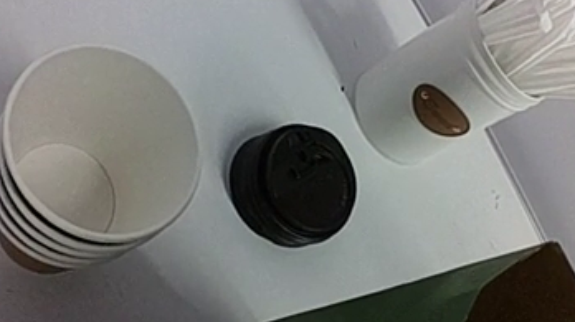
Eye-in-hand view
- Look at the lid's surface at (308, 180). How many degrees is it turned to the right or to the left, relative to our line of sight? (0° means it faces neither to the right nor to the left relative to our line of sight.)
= 35° to the right
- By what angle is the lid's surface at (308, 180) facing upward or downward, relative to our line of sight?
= 13° upward
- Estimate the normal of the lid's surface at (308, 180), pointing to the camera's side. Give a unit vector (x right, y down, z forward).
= (0.53, -0.22, -0.82)
